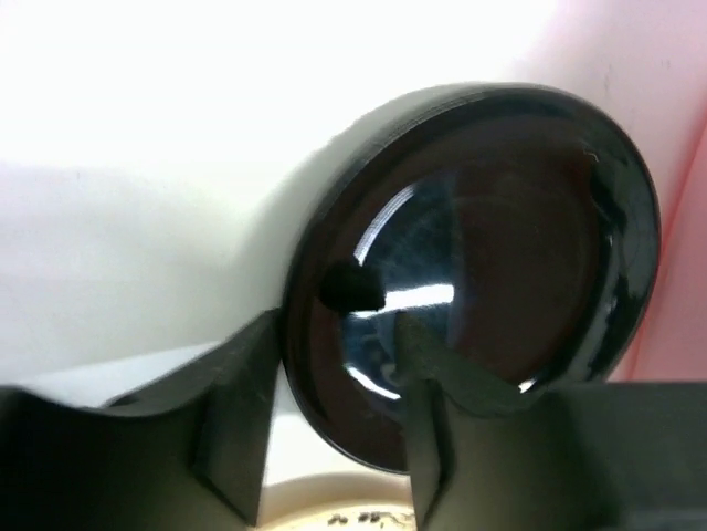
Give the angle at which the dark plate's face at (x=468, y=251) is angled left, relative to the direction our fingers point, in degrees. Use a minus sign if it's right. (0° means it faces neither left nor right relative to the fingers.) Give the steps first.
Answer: Normal (right, down, forward): (0.24, 0.37, -0.90)
Fingers: (0.00, -0.76, 0.65)
Result: -16
